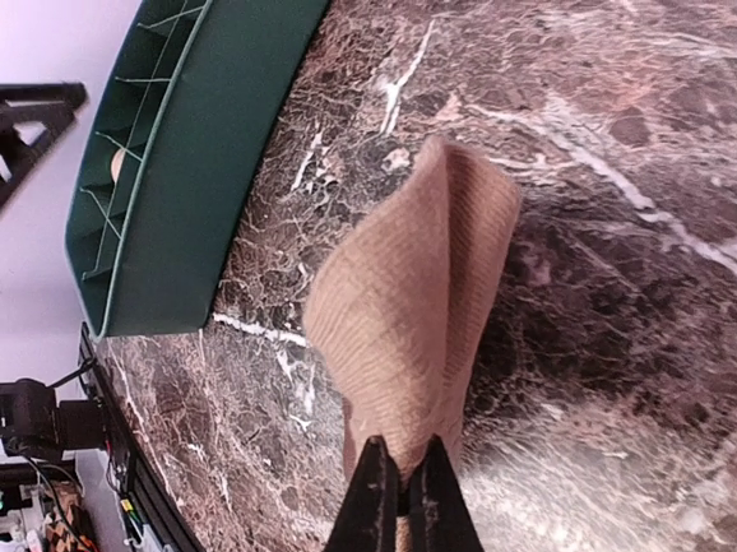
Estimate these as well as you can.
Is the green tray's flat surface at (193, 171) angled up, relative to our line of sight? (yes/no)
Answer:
No
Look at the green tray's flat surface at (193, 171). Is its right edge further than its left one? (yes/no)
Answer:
Yes
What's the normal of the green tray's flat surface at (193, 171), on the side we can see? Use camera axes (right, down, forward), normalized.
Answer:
(0.74, 0.40, -0.55)
